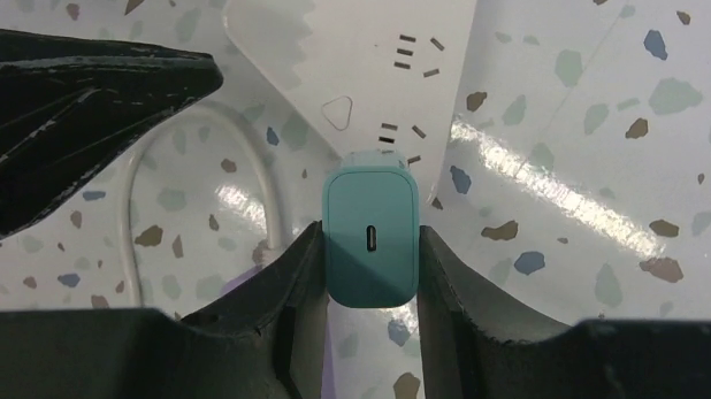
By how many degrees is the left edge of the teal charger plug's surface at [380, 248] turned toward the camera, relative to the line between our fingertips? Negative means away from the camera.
-1
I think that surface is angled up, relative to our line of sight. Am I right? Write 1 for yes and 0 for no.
0
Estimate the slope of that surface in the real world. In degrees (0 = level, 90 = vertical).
11 deg
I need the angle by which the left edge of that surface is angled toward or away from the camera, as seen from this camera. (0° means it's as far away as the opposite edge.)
1 deg away
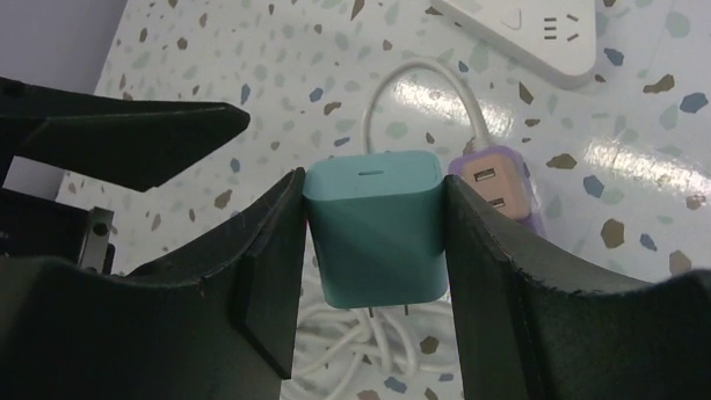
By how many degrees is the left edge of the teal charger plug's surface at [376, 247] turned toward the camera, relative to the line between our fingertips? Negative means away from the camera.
-1
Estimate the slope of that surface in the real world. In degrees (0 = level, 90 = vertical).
42 deg
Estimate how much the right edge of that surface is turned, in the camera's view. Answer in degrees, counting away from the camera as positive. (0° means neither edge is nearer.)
-1
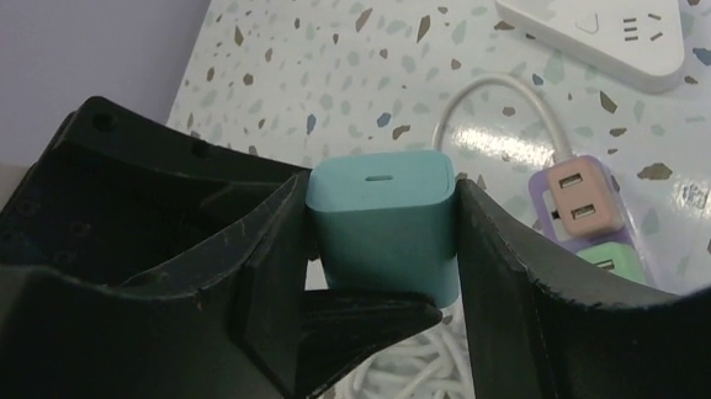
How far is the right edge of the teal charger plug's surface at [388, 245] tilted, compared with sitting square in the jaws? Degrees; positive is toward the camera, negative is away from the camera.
2
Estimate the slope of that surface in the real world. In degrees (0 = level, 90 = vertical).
53 deg
